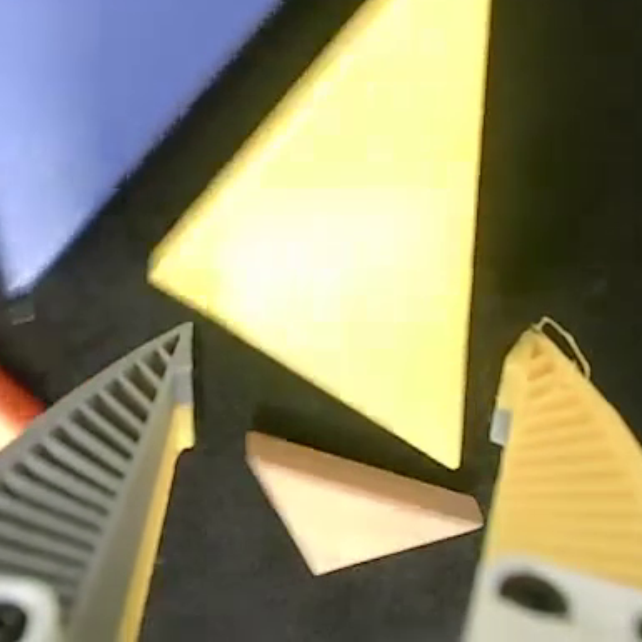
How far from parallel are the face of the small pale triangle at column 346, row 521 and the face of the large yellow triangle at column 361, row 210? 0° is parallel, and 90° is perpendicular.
6 degrees
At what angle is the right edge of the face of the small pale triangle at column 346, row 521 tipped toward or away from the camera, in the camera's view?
away by 2 degrees
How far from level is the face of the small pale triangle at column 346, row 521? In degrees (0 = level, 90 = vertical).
6 degrees
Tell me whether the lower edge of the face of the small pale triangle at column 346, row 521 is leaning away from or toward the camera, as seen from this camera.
away
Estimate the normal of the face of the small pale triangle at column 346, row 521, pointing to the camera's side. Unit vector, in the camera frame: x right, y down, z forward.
(0.00, 0.58, -0.81)
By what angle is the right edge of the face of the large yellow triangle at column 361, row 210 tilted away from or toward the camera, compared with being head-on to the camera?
away by 10 degrees
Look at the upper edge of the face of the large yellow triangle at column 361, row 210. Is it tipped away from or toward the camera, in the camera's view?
toward
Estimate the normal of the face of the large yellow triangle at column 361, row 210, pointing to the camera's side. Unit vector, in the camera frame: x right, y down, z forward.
(0.11, 0.57, -0.81)
